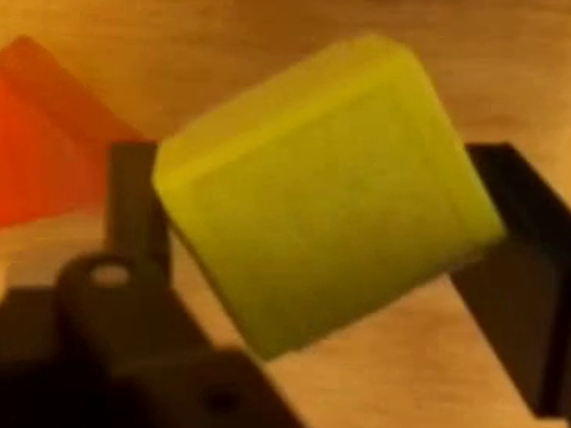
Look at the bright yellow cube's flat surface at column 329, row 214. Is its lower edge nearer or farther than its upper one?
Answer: farther
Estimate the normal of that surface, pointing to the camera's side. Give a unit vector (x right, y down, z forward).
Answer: x=0.12, y=0.23, z=-0.97
